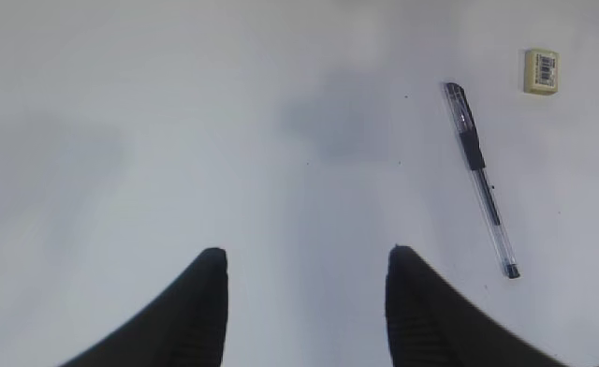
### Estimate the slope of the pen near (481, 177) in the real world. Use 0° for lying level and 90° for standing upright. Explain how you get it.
Ends: lower (512, 278); upper (452, 81)
Axis, upper to lower (right, down, forward): x=0.28, y=0.96, z=0.04
Up: x=0.15, y=-0.06, z=-0.99
Result: 3 deg

